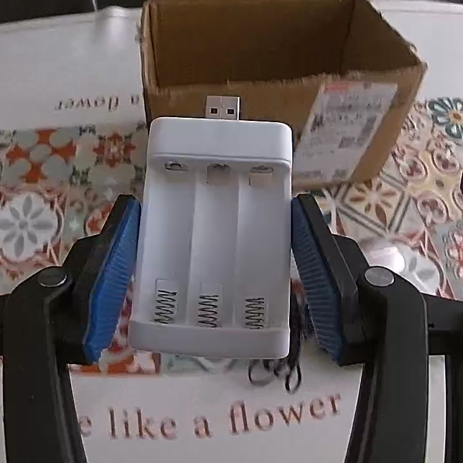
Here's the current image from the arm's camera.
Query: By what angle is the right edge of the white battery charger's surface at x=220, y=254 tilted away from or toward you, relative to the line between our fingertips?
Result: 0 degrees
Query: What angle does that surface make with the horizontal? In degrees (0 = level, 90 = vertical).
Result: 20 degrees
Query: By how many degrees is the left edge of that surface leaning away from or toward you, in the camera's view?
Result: 2 degrees toward
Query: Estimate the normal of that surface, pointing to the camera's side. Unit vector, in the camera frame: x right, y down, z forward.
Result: x=0.06, y=-0.17, z=-0.98
